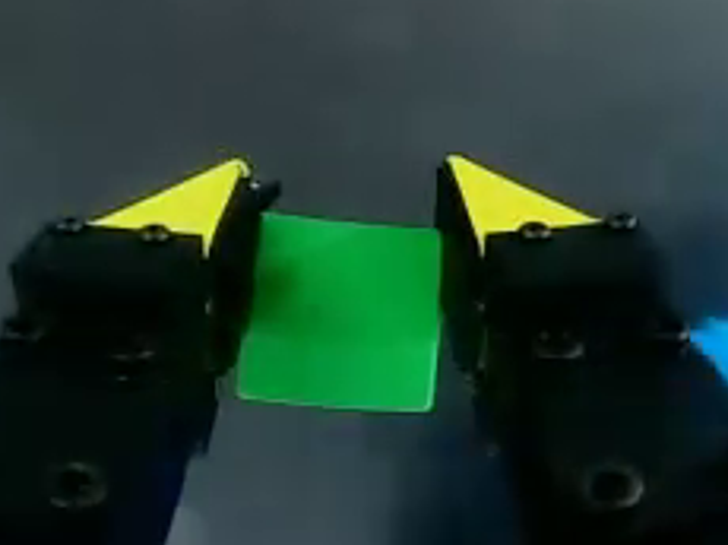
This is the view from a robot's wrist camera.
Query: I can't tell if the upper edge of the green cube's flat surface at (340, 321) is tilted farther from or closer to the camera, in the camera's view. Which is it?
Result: Closer
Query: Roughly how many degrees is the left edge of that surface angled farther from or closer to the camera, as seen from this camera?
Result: 3° closer
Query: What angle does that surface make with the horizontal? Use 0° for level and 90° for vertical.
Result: 8°
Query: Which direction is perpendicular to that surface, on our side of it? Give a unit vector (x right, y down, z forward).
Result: [0.09, 0.16, -0.98]
